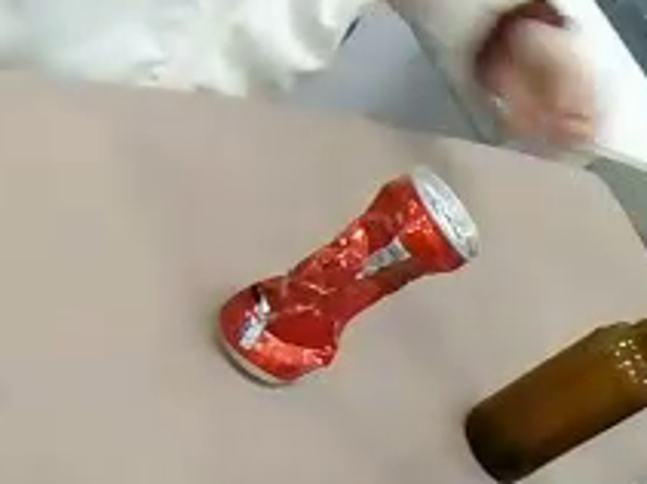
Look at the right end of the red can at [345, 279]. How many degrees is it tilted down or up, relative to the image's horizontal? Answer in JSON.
{"direction": "up", "degrees": 39}
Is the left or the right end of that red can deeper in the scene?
left
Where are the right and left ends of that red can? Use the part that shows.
[455, 194] and [238, 368]
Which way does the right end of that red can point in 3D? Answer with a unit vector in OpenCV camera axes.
(0.70, -0.59, -0.40)
